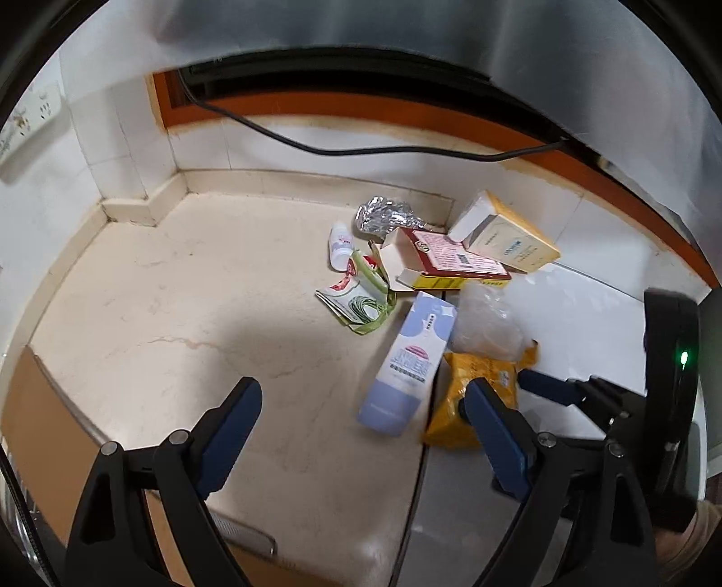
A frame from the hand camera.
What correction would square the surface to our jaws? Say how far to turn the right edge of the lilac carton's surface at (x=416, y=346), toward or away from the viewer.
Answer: Turn it toward the viewer by 3°
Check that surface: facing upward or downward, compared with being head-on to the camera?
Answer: Up
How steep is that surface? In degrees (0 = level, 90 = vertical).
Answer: 1°
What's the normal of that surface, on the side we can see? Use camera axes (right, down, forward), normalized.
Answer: [0.07, -0.59, -0.80]
